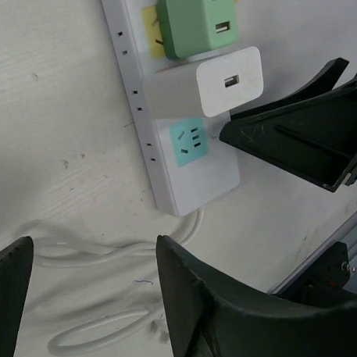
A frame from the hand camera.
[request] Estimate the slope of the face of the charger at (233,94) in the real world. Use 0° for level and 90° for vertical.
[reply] 9 degrees
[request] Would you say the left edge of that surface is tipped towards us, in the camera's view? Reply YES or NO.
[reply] YES
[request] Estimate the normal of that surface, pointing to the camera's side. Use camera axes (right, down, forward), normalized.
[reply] x=0.52, y=0.12, z=-0.85
